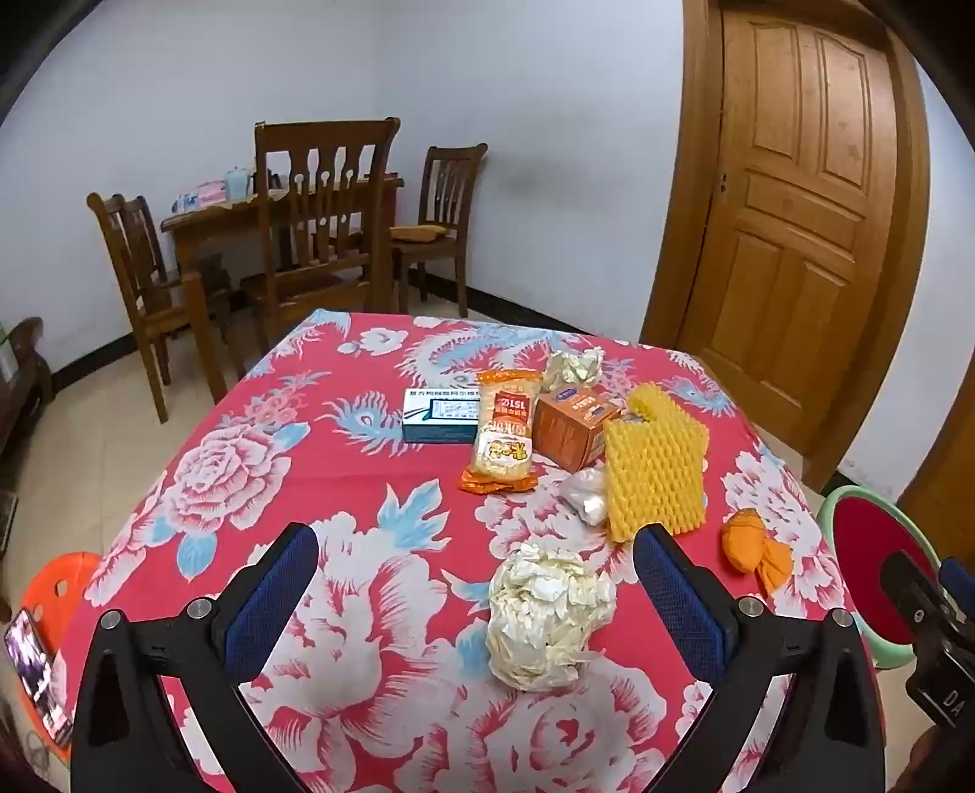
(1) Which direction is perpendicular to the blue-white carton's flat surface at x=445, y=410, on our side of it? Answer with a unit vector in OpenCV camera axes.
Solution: [0.09, -0.83, -0.55]
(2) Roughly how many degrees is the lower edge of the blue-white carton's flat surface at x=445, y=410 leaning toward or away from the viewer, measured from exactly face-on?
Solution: 54 degrees toward the viewer
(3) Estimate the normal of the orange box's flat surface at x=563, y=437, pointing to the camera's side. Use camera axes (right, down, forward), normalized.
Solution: [-0.69, 0.32, -0.65]
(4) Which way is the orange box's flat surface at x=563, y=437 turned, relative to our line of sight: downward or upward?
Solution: downward
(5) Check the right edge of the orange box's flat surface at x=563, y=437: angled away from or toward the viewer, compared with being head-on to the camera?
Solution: toward the viewer
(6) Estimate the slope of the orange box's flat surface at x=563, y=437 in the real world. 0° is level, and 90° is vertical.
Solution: 88 degrees
